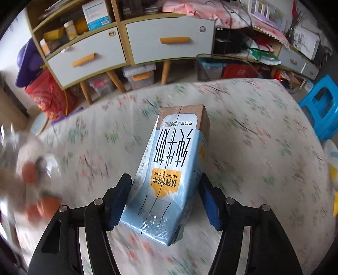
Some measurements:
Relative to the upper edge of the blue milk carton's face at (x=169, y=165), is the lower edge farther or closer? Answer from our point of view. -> Closer
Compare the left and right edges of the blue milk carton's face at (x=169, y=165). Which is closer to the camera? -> Right
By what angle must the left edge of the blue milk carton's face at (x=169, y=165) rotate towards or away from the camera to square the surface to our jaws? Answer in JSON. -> {"turn": "towards", "degrees": 26}
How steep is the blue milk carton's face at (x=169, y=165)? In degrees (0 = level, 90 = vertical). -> 22°
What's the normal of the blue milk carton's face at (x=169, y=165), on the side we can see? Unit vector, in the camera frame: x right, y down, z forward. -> [-0.40, -0.42, -0.82]
